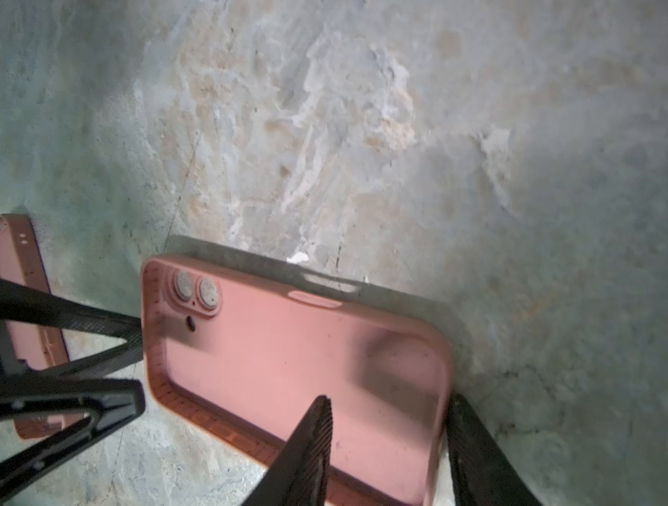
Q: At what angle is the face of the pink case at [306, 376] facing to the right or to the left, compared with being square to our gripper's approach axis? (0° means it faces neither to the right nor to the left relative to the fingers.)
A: 24° left
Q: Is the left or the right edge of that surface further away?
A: left
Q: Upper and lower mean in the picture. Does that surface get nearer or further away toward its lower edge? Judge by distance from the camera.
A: further away
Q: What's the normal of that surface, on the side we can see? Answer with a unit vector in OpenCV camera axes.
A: x=-0.54, y=0.16, z=-0.83
